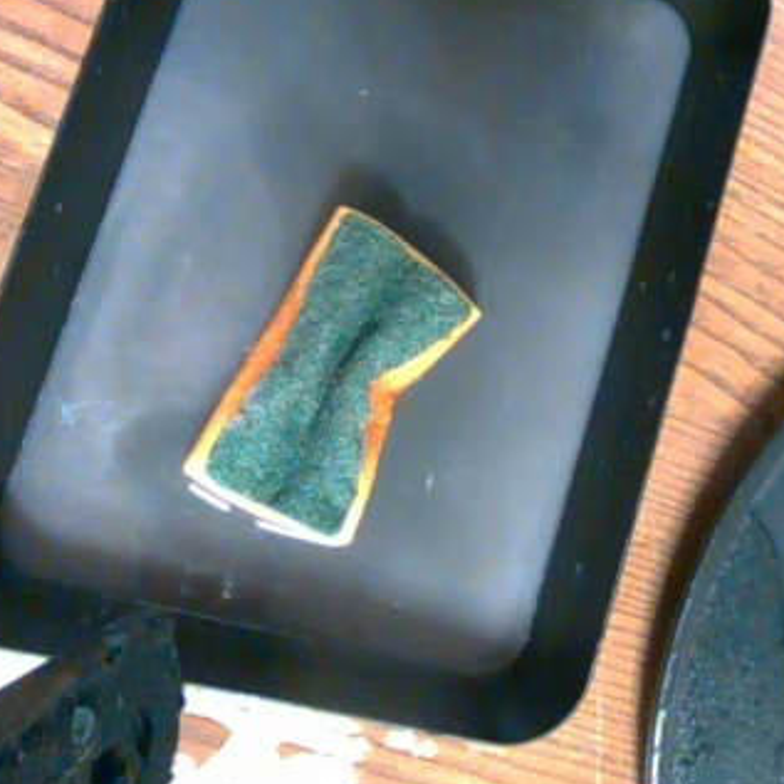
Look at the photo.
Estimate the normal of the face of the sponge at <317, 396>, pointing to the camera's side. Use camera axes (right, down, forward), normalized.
[0.10, 0.00, -0.99]

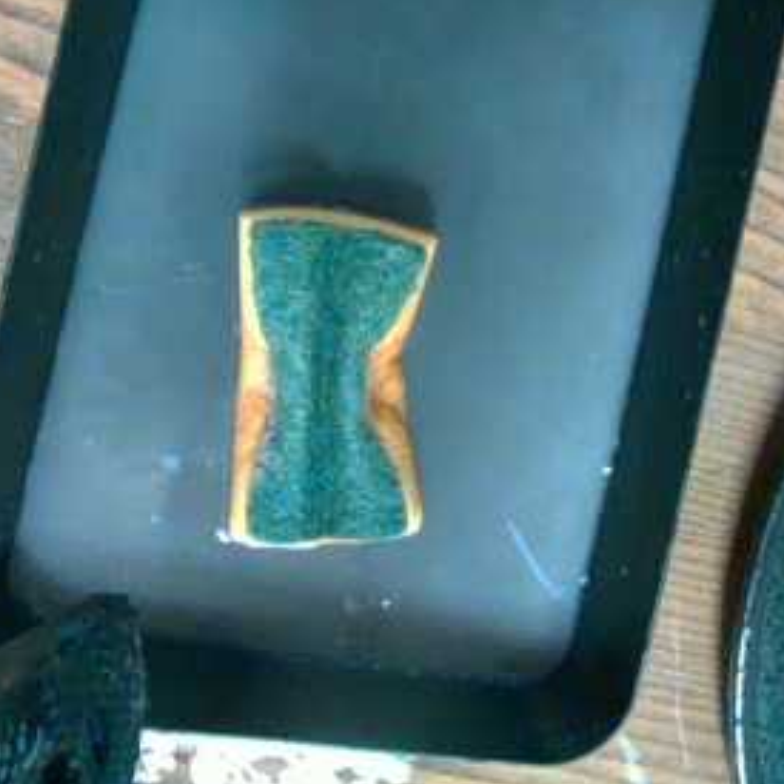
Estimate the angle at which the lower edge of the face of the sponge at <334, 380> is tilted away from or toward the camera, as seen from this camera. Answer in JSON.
{"direction": "away", "degrees": 8}

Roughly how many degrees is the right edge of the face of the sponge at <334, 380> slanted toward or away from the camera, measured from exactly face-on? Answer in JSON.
{"direction": "away", "degrees": 5}

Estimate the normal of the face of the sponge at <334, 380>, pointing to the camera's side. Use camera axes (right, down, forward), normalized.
[0.15, 0.15, -0.98]

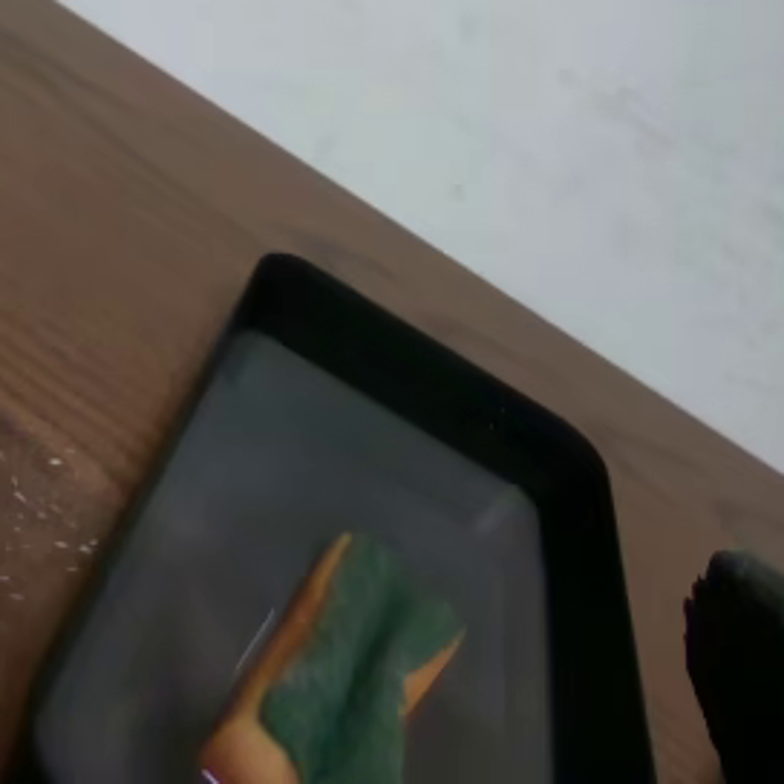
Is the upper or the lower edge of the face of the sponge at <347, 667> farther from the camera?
Upper.

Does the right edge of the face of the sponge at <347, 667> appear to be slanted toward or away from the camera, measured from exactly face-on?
Away.

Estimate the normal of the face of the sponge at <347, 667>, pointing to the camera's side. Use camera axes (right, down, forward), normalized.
[0.50, -0.66, -0.56]

